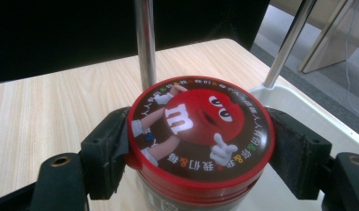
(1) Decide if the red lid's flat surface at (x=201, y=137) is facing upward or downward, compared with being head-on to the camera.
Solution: up
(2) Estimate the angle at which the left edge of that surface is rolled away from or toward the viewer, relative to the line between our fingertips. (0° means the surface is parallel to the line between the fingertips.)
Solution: 2° toward
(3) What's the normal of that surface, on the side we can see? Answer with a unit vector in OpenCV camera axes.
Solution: x=0.05, y=-0.67, z=-0.74
